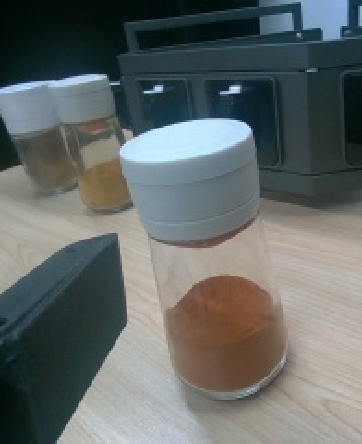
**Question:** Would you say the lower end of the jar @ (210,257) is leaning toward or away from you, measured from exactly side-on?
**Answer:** Away

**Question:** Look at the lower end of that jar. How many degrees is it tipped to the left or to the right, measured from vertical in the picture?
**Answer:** 9 degrees right

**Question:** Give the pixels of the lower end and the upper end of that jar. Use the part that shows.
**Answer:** (233,398) and (189,121)

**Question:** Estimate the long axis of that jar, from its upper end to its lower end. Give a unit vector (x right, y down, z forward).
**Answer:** x=0.16, y=0.90, z=0.41

